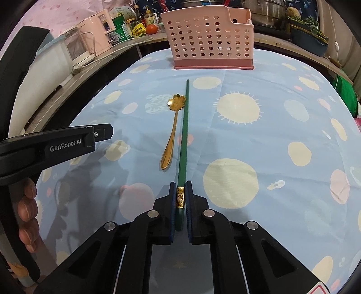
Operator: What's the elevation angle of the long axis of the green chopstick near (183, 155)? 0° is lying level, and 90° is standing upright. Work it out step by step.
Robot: Ends: upper (188, 79); lower (178, 231)
Axis, lower to upper (right, down, forward): (0.07, -0.79, 0.61)
Up: (-0.20, -0.58, -0.79)
Result: 2 degrees
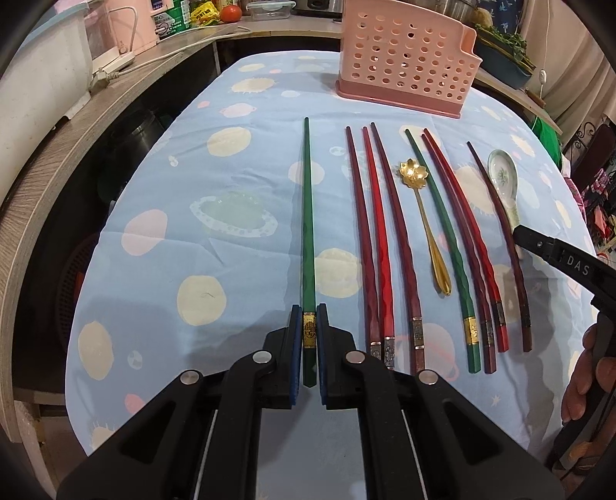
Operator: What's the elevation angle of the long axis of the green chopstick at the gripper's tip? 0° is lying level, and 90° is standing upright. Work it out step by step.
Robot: Ends: lower (310, 387); upper (306, 117)
Axis, upper to lower (right, down, forward): (0.01, 0.87, -0.49)
Up: (0.01, -0.45, -0.89)
Result: 3 degrees
